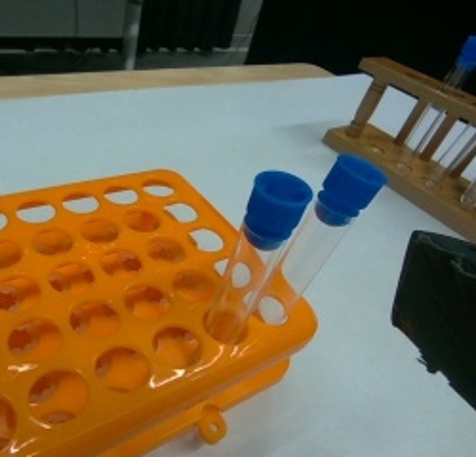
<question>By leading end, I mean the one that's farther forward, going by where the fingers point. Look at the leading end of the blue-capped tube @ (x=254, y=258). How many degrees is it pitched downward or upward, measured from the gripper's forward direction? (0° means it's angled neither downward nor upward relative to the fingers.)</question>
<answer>62° down</answer>
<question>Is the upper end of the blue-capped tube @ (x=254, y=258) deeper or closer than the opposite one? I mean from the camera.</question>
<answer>Closer</answer>
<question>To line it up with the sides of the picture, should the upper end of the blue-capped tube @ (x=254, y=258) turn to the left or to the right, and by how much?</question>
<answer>Turn it 23° left</answer>
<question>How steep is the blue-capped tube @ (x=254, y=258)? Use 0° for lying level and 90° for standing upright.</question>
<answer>85°</answer>
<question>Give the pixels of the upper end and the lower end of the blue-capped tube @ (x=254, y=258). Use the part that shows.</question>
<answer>(x=290, y=174) and (x=218, y=341)</answer>
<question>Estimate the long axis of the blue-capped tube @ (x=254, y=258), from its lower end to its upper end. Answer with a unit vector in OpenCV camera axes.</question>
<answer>x=0.25, y=-0.70, z=-0.67</answer>
